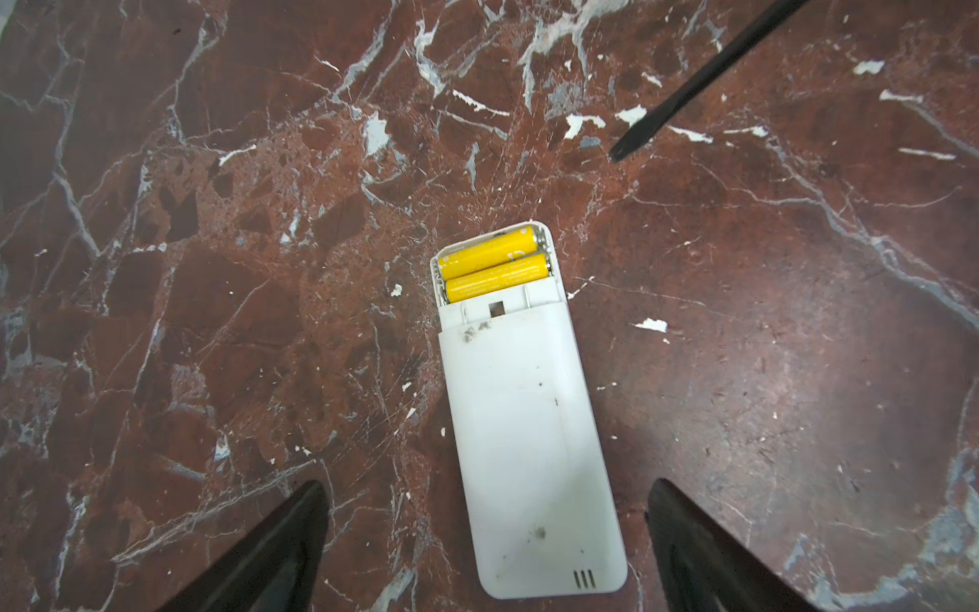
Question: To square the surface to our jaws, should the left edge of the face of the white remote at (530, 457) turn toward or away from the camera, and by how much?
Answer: Turn it 16° toward the camera.

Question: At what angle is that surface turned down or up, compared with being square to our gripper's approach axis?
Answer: 33° up.

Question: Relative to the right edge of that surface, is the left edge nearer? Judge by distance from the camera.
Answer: No.

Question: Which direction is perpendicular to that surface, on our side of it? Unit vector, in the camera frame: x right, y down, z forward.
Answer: (-0.26, -0.11, -0.96)

